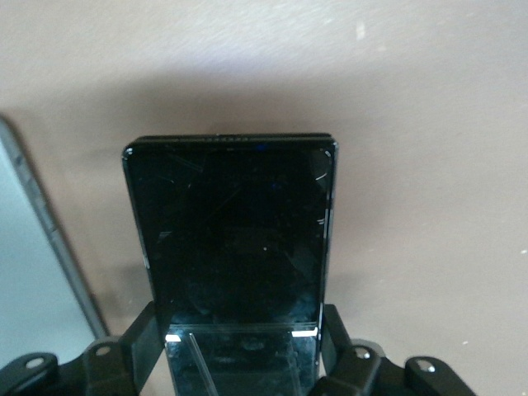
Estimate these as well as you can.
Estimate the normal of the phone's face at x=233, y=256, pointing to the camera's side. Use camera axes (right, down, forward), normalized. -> [-0.03, 0.38, -0.92]
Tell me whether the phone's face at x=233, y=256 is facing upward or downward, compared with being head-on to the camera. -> Down
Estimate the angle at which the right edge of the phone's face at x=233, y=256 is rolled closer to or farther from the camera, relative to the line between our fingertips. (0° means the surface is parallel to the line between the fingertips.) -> 2 degrees closer
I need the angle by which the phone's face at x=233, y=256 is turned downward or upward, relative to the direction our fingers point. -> 16 degrees down
